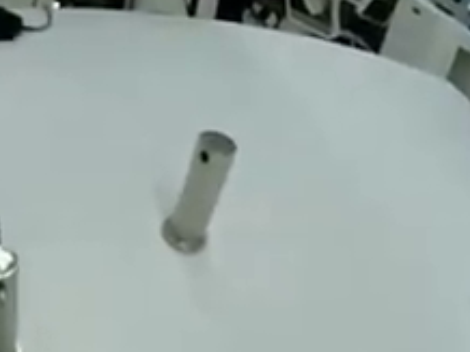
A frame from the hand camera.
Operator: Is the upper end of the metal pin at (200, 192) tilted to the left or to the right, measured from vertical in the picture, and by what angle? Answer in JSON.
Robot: {"direction": "right", "degrees": 20}
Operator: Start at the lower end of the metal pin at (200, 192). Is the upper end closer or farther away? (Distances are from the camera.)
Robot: Closer.
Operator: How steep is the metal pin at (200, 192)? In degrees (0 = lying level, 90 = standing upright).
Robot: 89°.
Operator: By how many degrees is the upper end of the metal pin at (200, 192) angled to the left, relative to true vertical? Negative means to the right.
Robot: 1
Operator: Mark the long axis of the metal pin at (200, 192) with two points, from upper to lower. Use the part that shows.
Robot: (220, 133) and (178, 250)
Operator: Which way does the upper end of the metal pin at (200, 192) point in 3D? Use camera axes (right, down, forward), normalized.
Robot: (0.33, -0.77, -0.55)
